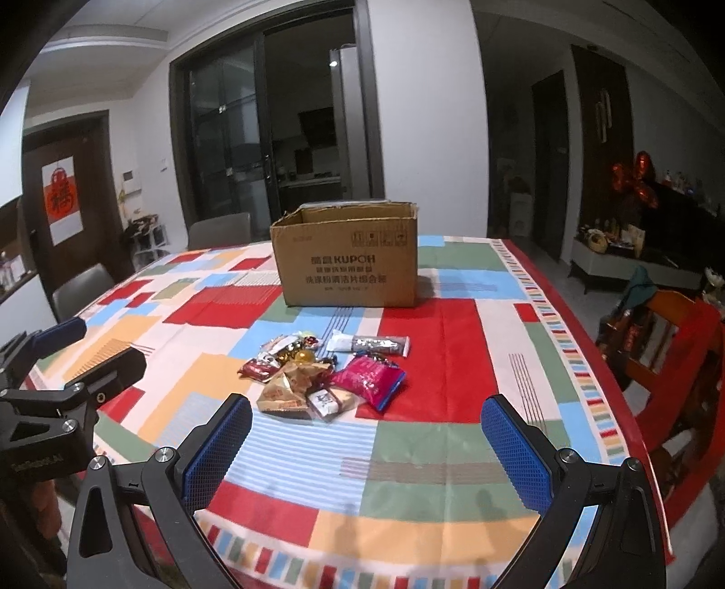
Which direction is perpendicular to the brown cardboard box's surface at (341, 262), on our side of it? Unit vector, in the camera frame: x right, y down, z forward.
(-0.16, 0.49, -0.86)

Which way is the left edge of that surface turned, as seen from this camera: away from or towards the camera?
away from the camera

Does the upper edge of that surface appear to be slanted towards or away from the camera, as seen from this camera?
towards the camera

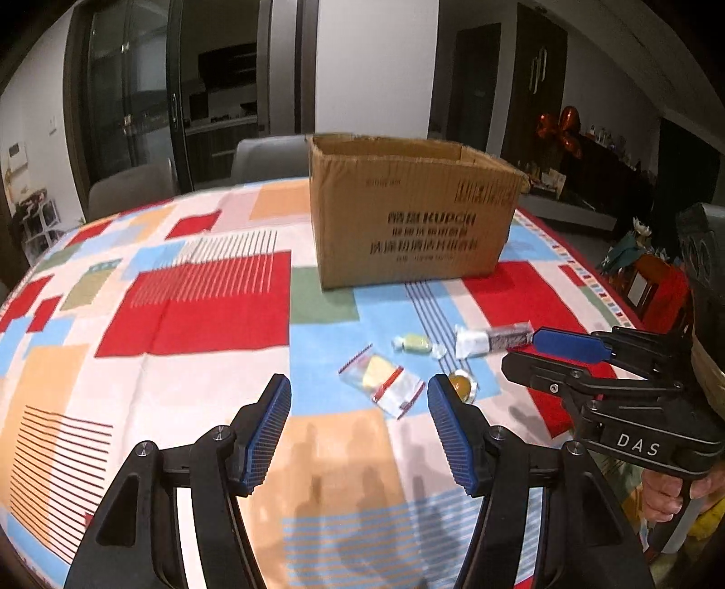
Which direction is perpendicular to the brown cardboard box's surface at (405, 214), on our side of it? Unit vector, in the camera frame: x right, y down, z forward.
(0.21, 0.66, -0.72)

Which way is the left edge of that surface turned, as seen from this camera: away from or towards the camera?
towards the camera

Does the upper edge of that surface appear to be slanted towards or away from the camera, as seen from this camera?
towards the camera

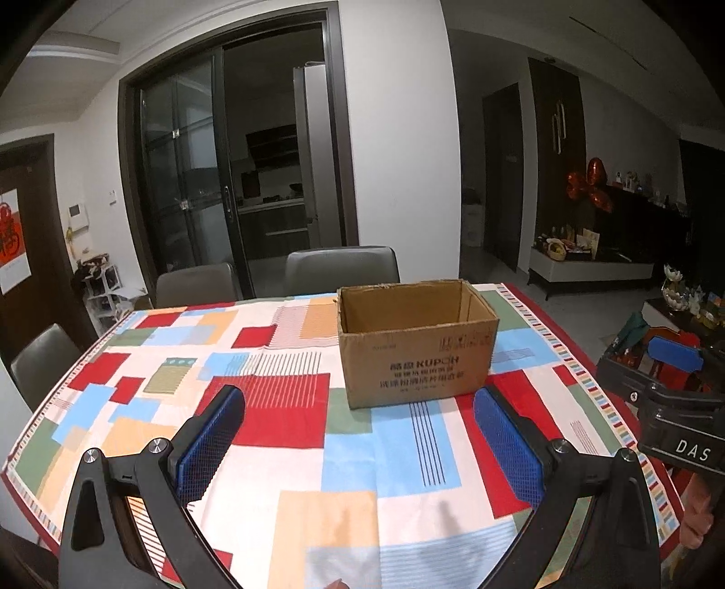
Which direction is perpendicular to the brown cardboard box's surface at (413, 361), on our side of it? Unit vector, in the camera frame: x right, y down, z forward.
(0.06, 0.45, -0.89)

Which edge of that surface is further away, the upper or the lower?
the lower edge

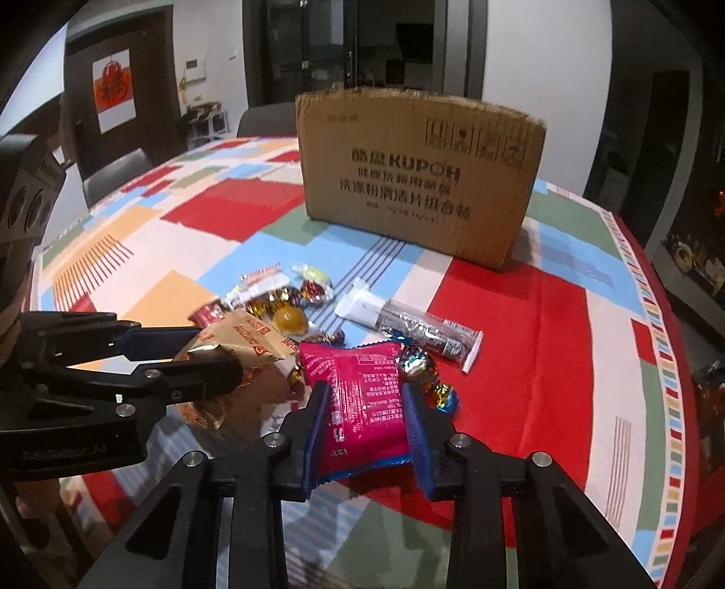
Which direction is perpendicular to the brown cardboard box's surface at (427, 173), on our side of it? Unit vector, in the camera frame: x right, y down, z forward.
(-0.46, 0.64, -0.62)

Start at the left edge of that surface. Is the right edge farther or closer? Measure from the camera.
closer

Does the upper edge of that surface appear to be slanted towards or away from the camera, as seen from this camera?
towards the camera

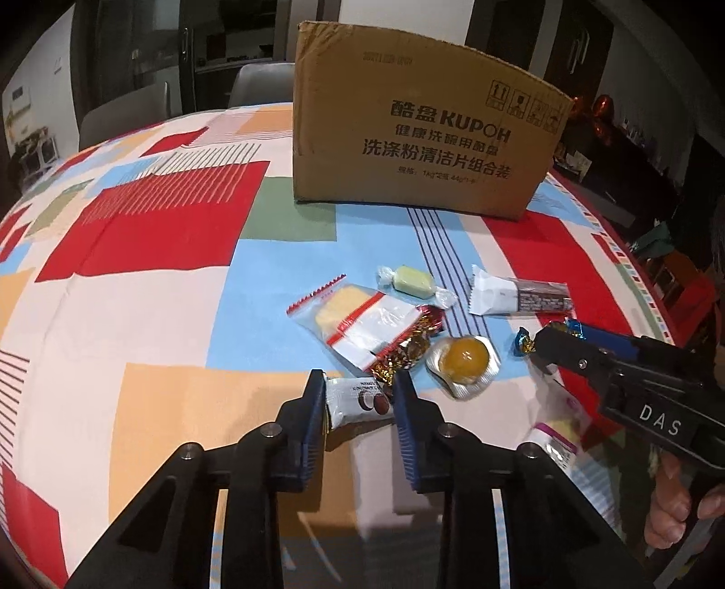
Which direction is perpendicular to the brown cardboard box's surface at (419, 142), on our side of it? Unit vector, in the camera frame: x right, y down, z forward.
(0.12, 0.79, -0.60)

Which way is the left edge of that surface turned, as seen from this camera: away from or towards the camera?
towards the camera

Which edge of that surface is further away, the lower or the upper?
the lower edge

